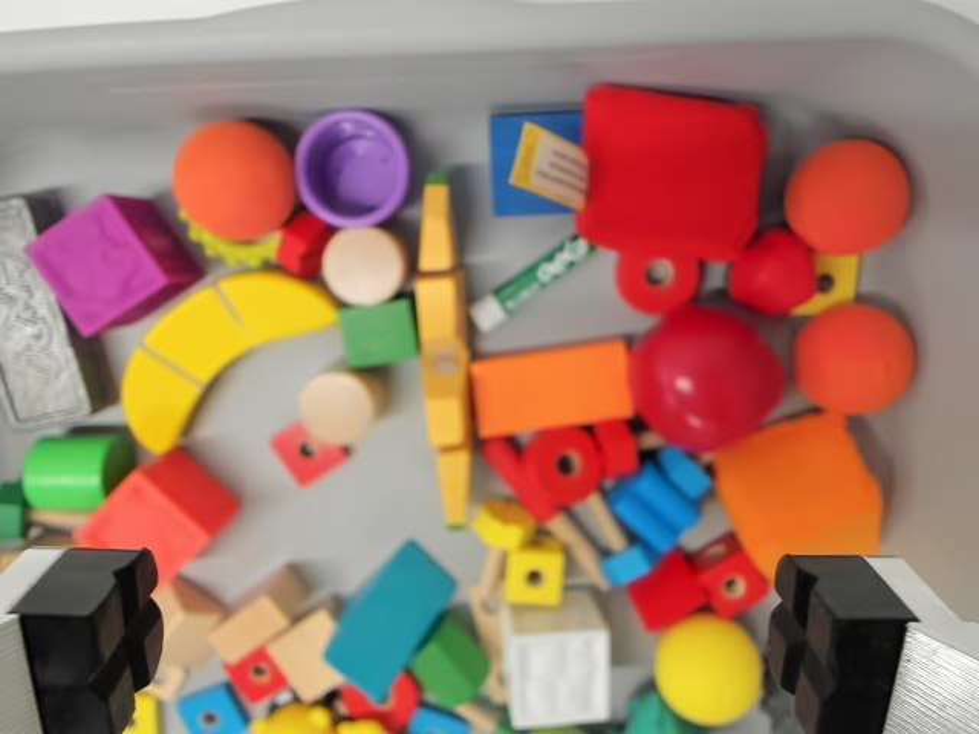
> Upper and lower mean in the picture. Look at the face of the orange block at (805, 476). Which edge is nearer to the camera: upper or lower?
lower
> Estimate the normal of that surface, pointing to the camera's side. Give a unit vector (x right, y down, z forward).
x=-0.16, y=-0.36, z=-0.92
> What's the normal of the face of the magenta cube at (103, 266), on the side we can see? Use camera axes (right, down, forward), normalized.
x=0.01, y=0.15, z=-0.99
